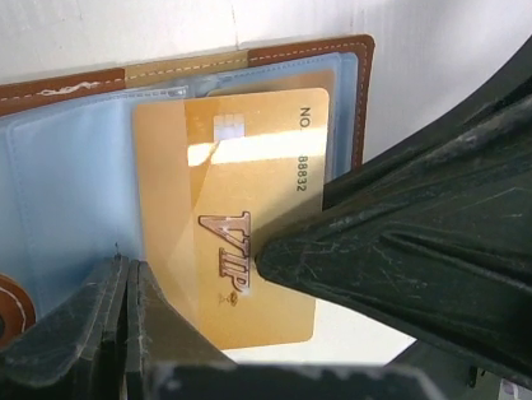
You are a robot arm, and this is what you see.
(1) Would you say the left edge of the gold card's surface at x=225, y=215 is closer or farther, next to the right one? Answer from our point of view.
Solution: Closer
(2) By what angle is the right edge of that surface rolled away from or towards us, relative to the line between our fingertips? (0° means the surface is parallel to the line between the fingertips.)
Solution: 2 degrees away from us
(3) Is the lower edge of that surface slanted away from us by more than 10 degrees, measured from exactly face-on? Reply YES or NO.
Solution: YES
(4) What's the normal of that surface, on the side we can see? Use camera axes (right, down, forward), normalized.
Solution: [0.25, 0.35, -0.90]
